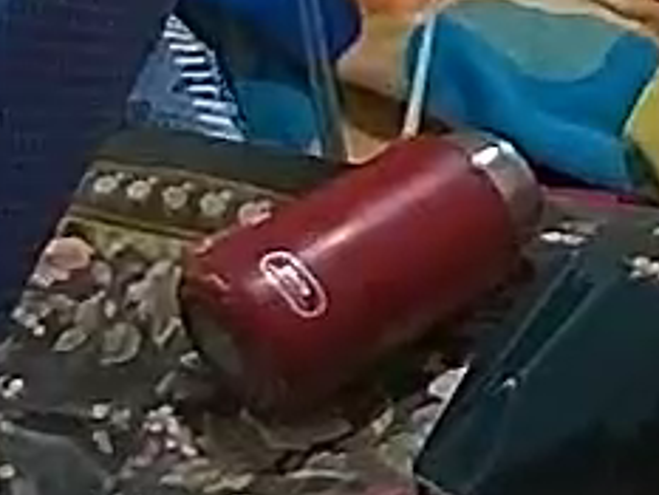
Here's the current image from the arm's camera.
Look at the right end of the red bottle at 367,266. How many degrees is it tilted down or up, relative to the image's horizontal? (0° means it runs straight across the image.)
up by 30°

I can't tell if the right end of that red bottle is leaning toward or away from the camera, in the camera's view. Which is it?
away

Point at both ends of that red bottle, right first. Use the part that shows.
530,167 and 202,360

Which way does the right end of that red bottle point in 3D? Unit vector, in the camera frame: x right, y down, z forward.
x=0.77, y=-0.47, z=0.43

